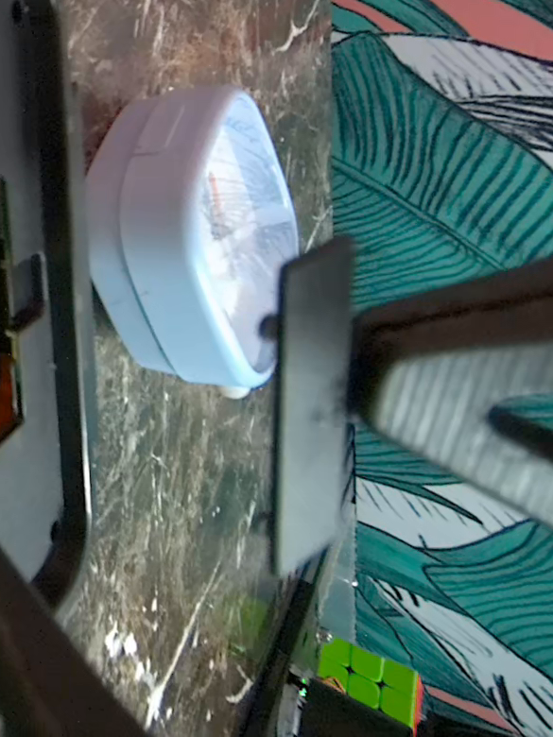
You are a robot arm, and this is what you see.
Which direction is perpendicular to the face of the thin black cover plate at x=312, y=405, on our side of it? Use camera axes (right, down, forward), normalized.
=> x=0.81, y=0.37, z=-0.46
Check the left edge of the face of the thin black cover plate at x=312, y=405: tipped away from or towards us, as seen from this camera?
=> Towards.
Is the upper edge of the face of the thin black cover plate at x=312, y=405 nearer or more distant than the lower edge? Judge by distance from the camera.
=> Nearer.
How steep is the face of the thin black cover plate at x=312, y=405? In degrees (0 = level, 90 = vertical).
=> 22 degrees.
